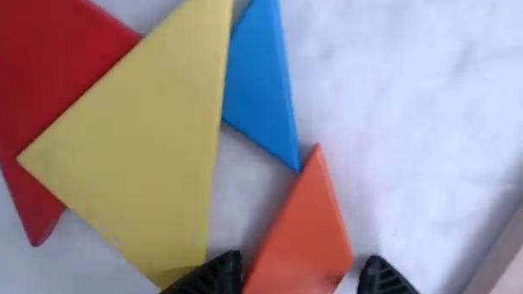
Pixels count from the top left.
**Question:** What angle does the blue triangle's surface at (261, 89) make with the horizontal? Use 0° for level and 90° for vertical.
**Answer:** 2°

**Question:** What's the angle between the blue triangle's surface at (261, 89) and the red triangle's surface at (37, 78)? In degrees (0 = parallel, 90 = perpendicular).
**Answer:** 3°

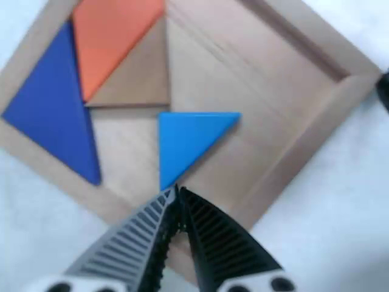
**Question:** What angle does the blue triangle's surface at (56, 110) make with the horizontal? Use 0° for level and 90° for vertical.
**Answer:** 3°

